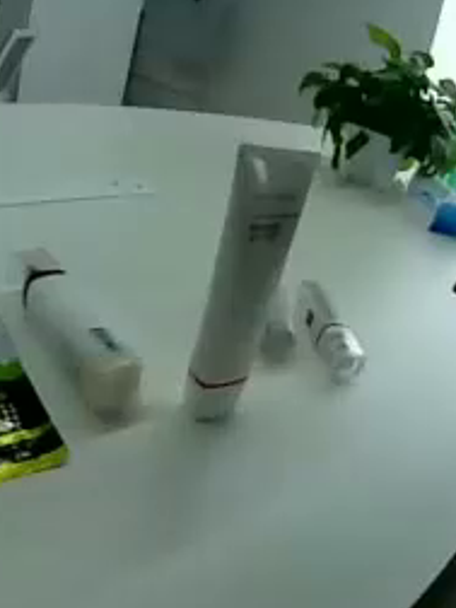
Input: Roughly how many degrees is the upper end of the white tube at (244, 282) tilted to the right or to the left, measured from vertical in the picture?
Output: To the right by 15 degrees
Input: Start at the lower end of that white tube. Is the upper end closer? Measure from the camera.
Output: Yes
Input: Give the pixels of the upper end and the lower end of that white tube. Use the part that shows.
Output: (280, 143) and (205, 421)
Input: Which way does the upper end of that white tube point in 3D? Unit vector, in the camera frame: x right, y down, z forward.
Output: x=0.22, y=-0.86, z=-0.47
